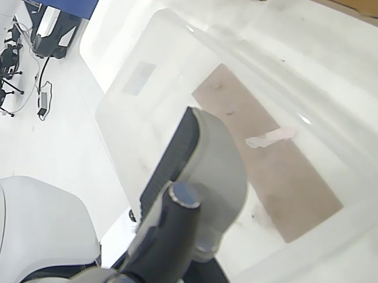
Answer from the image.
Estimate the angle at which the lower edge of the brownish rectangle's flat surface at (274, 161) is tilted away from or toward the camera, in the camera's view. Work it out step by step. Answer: Normal (right, down, forward): (-0.65, -0.19, -0.73)
Result: 10 deg toward the camera
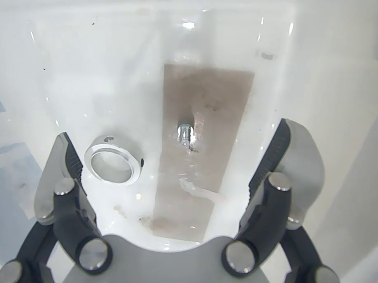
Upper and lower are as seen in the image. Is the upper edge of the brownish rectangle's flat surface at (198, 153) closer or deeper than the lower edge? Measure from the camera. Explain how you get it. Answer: Normal (right, down, forward): (0.02, 0.60, -0.80)
Result: closer
